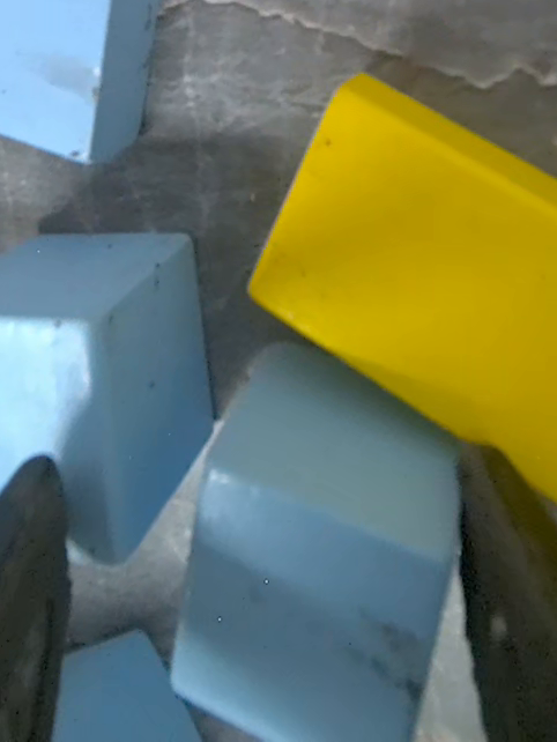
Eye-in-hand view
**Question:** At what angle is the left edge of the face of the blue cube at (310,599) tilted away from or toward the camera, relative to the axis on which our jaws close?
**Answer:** 18 deg away.

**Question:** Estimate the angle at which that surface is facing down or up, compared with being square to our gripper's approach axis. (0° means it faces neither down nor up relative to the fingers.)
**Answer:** 20 deg up.

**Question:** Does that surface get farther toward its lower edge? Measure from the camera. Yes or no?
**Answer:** Yes.

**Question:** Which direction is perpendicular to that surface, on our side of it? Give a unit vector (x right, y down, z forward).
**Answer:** [-0.30, 0.45, -0.84]

